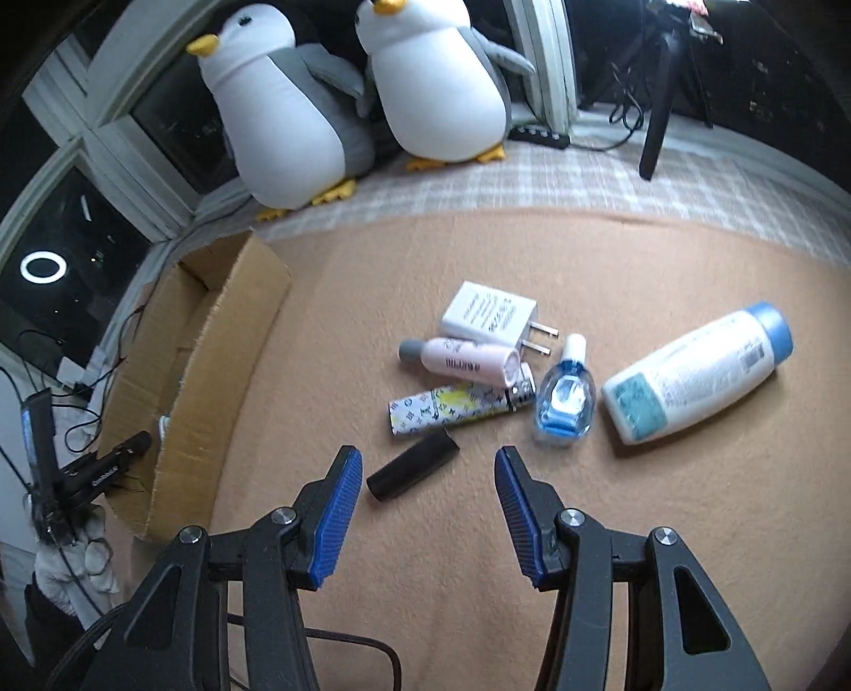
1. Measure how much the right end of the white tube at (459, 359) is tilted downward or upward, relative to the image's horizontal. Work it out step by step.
Ends: right (520, 373); left (399, 346)
Result: Downward by 13 degrees.
